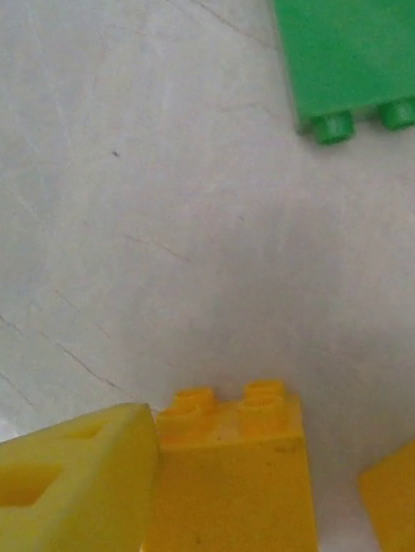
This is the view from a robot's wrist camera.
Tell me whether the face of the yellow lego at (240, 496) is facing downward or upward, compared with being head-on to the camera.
Downward
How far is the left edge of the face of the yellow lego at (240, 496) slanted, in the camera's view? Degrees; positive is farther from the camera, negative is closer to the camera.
5
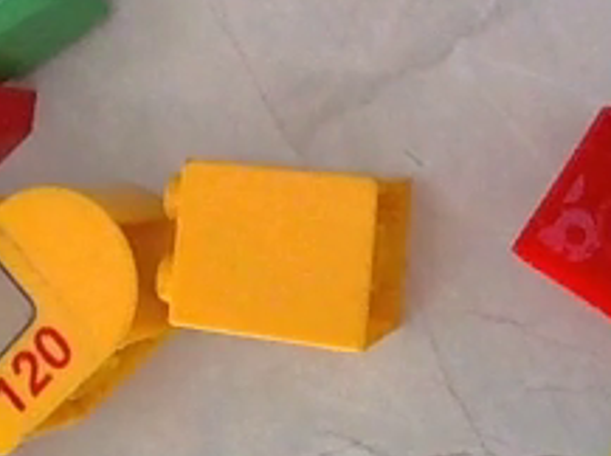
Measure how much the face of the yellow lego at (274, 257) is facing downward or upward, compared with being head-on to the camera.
Downward by 5°
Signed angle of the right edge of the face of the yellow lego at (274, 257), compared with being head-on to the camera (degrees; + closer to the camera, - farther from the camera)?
19
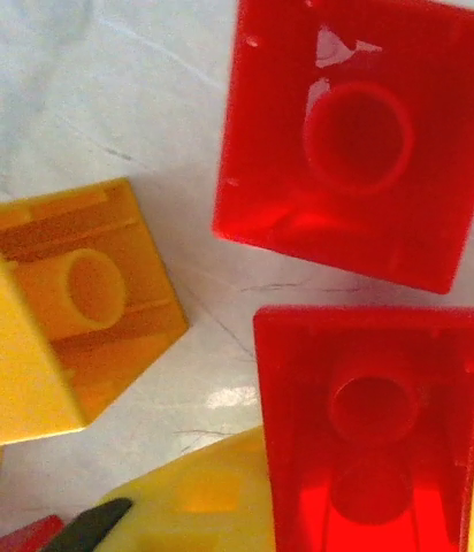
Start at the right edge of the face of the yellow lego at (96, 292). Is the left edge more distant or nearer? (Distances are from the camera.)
Nearer
